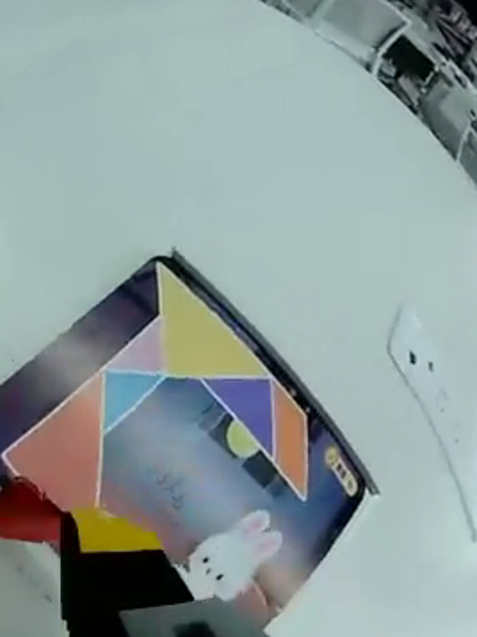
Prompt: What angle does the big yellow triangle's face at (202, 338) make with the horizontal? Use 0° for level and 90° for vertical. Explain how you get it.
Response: Normal (right, down, forward): x=0.44, y=-0.40, z=-0.80
Up: x=0.44, y=-0.36, z=-0.82
Result: 2 degrees.

